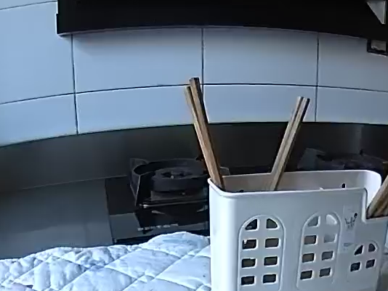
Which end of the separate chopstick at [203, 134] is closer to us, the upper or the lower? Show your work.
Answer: Ends: lower [218, 190]; upper [188, 78]
Axis, upper to lower (right, down, forward): (0.25, 0.96, -0.12)
Result: lower
